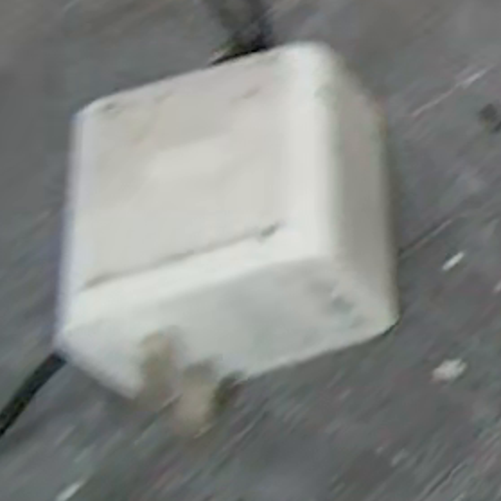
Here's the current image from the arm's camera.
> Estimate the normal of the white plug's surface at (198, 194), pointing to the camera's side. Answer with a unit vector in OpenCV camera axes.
x=-0.51, y=-0.52, z=-0.68
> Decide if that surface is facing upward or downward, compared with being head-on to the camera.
Upward.
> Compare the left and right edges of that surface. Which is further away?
The left edge.
